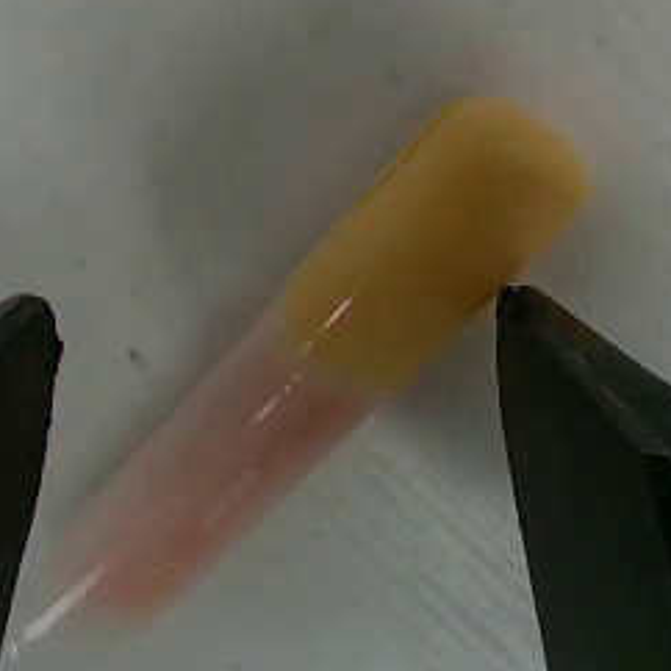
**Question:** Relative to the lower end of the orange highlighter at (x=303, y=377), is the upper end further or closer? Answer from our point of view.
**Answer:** Closer.

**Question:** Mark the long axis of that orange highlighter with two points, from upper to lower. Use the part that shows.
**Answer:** (x=550, y=126) and (x=34, y=648)

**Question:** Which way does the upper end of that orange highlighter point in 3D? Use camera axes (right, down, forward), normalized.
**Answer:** x=0.64, y=-0.65, z=-0.41

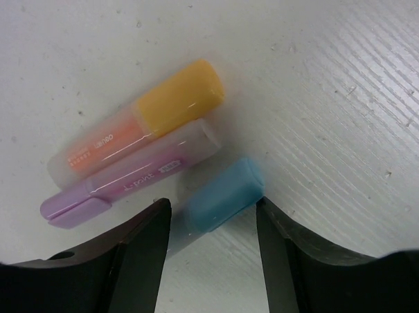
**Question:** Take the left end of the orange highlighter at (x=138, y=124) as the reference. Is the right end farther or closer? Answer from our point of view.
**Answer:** Closer.

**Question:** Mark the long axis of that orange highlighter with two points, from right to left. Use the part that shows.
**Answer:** (x=218, y=76) and (x=51, y=178)

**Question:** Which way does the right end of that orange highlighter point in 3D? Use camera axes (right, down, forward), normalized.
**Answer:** x=0.83, y=-0.41, z=-0.39

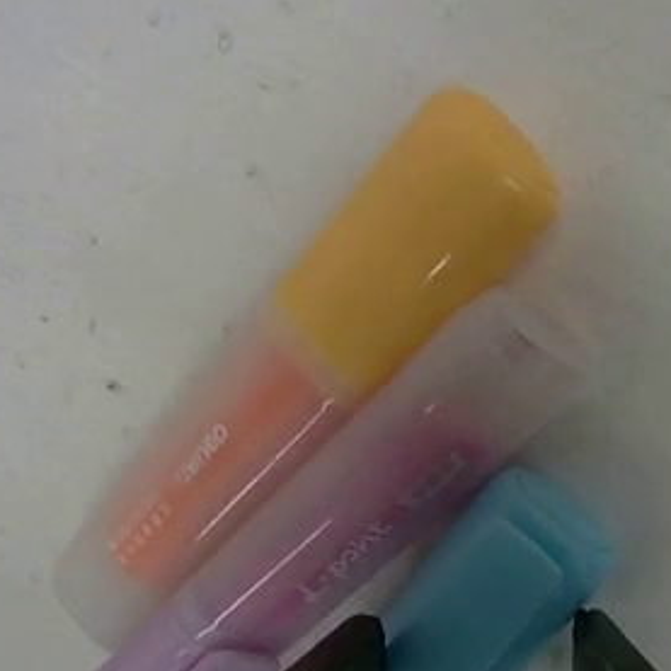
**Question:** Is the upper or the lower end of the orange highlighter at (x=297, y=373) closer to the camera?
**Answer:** Upper.

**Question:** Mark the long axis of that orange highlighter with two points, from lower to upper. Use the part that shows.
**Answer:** (x=68, y=620) and (x=522, y=134)

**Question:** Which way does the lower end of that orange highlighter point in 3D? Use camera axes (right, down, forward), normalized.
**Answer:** x=-0.61, y=0.65, z=0.46

